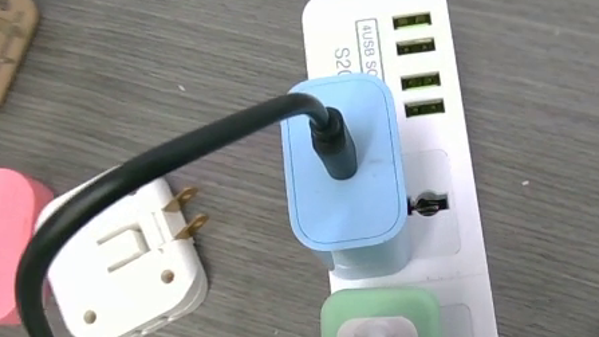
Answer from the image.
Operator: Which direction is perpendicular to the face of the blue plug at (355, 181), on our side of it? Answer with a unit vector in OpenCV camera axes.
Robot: (-0.20, -0.37, -0.91)
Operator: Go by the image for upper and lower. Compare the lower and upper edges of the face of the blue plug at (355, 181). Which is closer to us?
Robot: the lower edge
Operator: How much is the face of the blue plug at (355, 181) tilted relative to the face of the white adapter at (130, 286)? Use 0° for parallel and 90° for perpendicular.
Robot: 4 deg
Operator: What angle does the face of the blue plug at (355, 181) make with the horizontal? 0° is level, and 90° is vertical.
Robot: 5 deg
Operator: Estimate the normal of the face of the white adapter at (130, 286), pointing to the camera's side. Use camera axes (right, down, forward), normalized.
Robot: (-0.28, -0.35, -0.89)
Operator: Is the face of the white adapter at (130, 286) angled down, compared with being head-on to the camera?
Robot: no
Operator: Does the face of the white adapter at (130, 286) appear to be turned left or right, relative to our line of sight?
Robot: left
